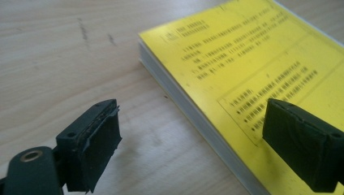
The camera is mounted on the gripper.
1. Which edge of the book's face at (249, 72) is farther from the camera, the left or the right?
the right edge
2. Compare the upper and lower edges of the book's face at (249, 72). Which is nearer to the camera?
the lower edge
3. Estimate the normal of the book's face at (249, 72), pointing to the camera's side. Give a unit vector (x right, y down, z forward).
[0.14, -0.43, -0.89]
